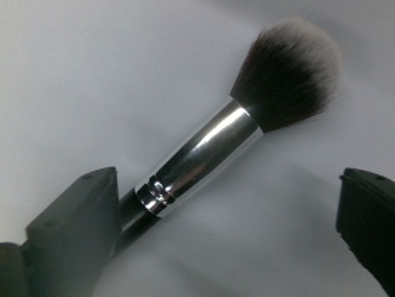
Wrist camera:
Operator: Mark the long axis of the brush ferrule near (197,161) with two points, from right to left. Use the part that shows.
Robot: (249,115) and (145,208)
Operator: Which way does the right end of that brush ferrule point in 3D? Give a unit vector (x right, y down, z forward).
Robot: (0.74, -0.67, -0.12)
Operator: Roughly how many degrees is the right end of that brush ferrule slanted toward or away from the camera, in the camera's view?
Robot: 9 degrees toward the camera.
